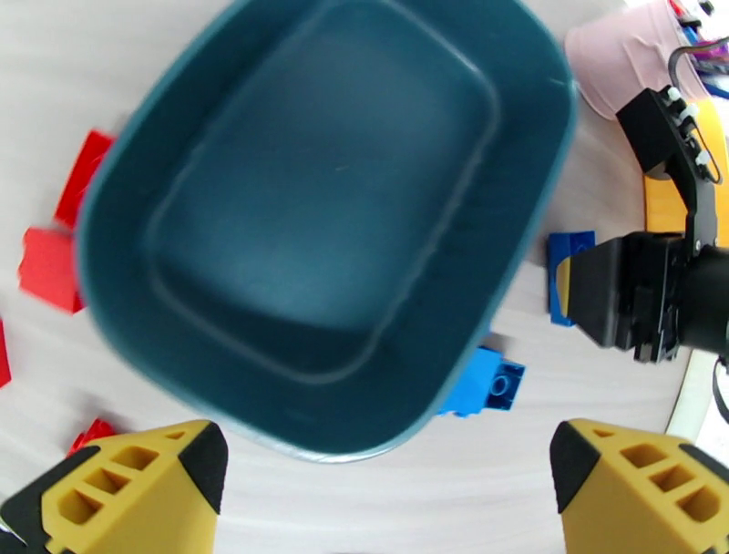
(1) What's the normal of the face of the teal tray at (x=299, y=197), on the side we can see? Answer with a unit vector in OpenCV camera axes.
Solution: (0.32, 0.08, -0.95)
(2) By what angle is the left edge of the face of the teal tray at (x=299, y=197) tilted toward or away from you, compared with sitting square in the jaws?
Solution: 20° toward
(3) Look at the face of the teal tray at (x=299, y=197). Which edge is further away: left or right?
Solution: Right
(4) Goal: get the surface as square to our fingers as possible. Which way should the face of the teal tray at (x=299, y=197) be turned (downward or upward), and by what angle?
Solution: Turn it 24° down
